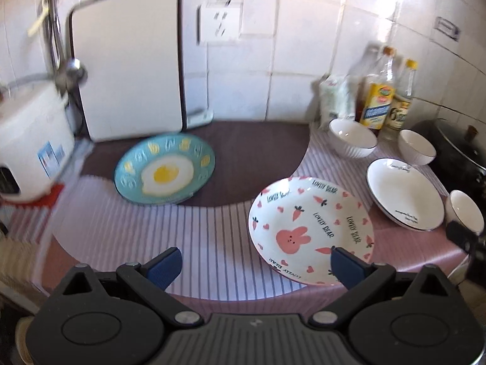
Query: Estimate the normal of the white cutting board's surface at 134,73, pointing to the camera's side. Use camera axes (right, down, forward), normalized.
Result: (0.08, 0.60, -0.80)
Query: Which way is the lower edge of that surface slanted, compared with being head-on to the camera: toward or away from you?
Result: away
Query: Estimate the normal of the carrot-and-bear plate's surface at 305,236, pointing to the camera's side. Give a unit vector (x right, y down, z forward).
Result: (0.03, -0.71, -0.70)
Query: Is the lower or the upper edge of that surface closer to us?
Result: lower
